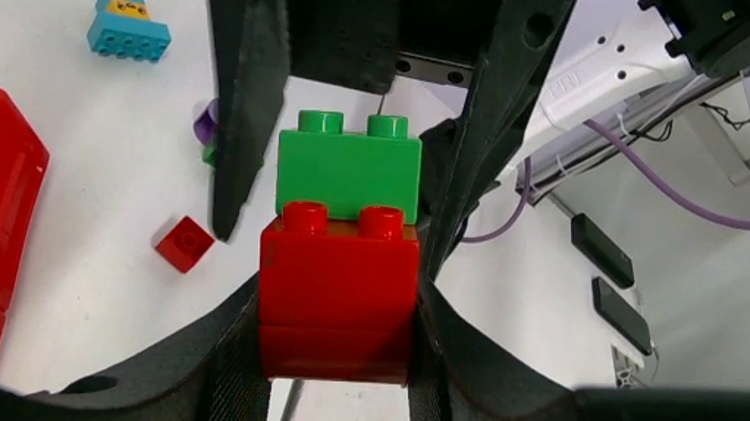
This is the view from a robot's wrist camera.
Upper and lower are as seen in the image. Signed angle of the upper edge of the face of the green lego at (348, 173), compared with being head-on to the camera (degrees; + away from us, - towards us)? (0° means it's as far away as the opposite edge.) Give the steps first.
Normal (right, down, forward): (0.07, 0.12, -0.99)
Result: -3
